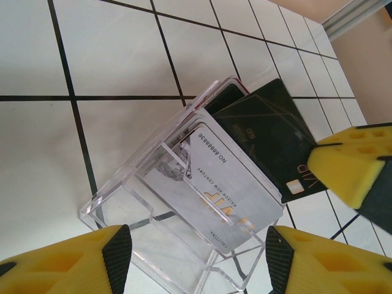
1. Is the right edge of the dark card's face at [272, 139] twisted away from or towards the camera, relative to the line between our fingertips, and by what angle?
towards the camera by 3 degrees
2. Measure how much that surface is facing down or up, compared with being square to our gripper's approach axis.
up by 9 degrees
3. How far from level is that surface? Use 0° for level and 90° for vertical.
54 degrees
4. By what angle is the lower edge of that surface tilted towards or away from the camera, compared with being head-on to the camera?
away from the camera by 16 degrees
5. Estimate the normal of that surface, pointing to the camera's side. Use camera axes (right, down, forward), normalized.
[-0.06, 0.29, -0.95]
